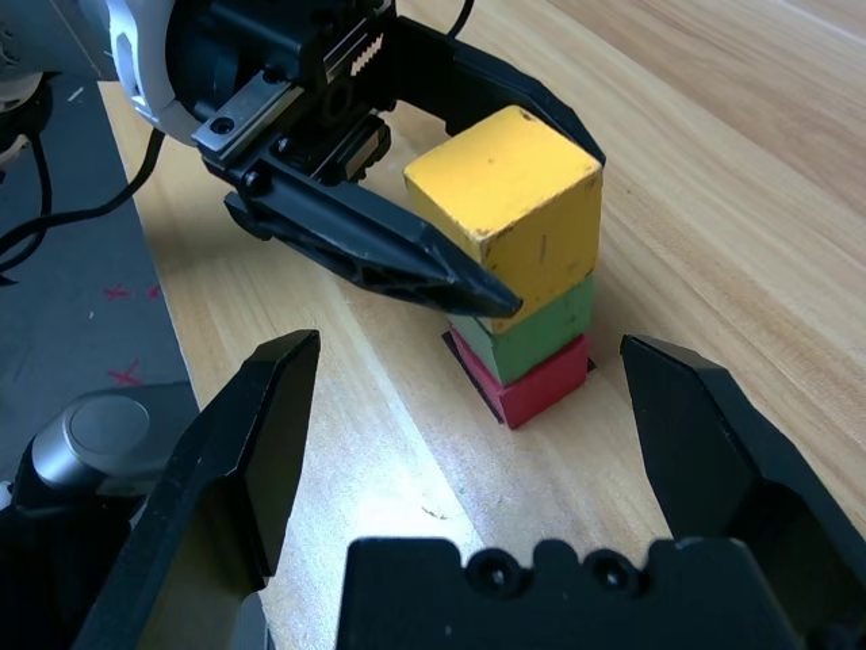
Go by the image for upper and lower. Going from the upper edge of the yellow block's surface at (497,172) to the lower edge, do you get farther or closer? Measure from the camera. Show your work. Normal (right, down, forward): x=-0.17, y=-0.52, z=-0.83
Result: closer
